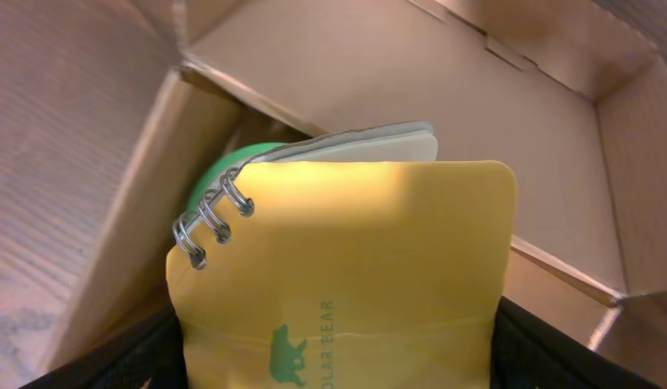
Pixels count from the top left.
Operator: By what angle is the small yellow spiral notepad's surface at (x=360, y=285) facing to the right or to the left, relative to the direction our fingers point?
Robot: 4° right
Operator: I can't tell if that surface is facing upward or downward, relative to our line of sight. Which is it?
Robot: Down
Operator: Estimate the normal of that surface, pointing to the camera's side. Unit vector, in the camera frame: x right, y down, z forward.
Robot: (0.04, 0.19, -0.98)
